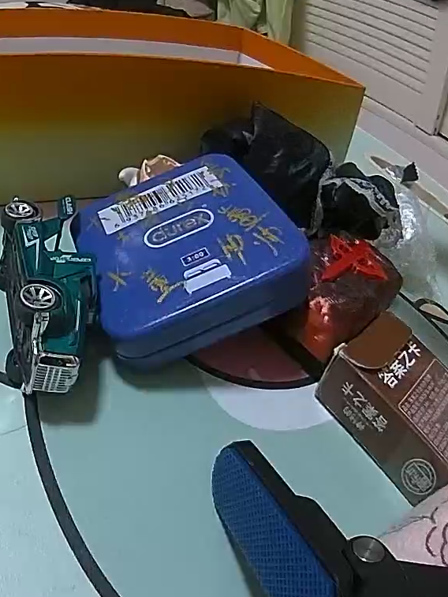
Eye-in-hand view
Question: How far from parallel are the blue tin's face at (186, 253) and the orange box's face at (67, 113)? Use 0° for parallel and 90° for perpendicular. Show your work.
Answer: Normal (right, down, forward): (-0.10, -0.63, -0.77)
Other normal: (0.47, 0.68, -0.55)
Result: 87 degrees

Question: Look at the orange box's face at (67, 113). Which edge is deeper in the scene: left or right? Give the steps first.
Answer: Normal (right, down, forward): (0.47, 0.68, -0.55)
Result: right

